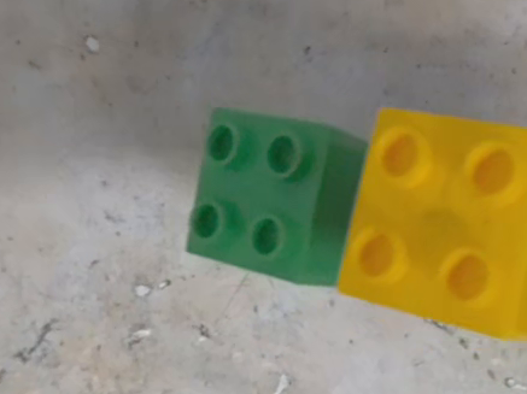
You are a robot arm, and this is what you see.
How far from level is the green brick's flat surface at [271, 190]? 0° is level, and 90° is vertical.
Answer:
33°
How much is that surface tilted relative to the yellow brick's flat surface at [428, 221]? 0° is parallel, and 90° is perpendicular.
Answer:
2°
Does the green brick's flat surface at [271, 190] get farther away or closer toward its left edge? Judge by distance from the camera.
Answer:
farther away
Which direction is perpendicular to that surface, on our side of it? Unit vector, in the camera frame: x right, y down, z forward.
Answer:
[-0.42, -0.03, -0.91]
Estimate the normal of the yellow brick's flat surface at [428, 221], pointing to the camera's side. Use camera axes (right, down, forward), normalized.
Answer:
[-0.39, -0.05, -0.92]
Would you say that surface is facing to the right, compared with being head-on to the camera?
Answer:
no
